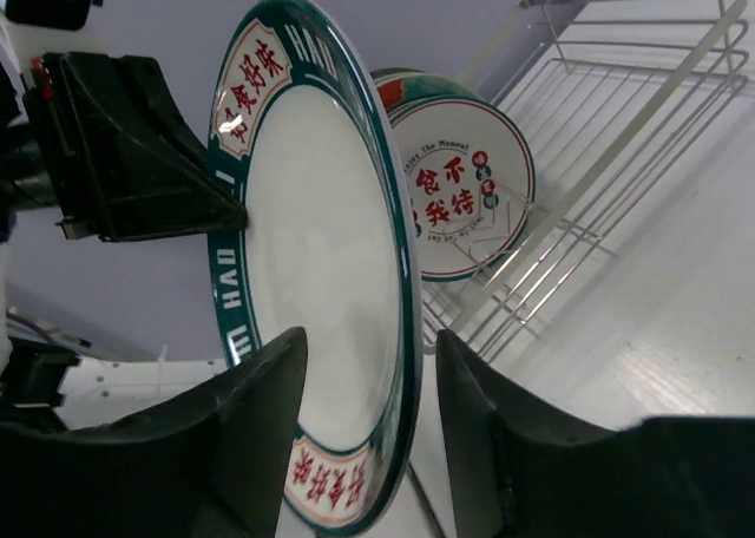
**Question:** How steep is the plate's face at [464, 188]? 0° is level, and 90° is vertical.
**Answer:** 68 degrees

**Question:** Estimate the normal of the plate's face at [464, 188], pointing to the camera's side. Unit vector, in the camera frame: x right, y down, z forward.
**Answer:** (0.02, 0.29, -0.96)

